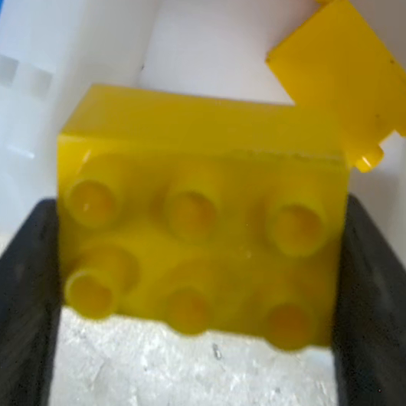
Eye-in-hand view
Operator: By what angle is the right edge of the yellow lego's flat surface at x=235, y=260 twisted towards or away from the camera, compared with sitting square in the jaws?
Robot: towards the camera by 5 degrees
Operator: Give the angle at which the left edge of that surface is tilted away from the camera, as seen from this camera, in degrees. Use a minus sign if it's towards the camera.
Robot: 1
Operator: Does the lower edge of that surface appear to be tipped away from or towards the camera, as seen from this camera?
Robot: away from the camera
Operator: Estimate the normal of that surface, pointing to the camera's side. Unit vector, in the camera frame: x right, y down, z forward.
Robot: (-0.07, 0.54, -0.84)
